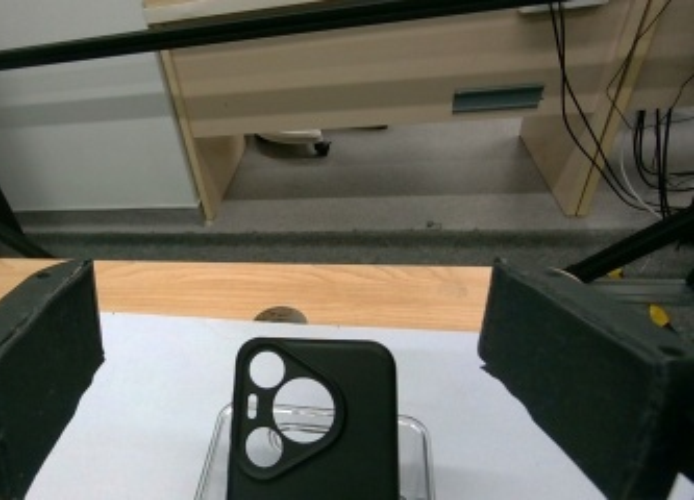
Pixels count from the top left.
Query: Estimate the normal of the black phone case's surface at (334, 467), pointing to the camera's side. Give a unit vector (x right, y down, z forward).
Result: (-0.02, -0.31, -0.95)
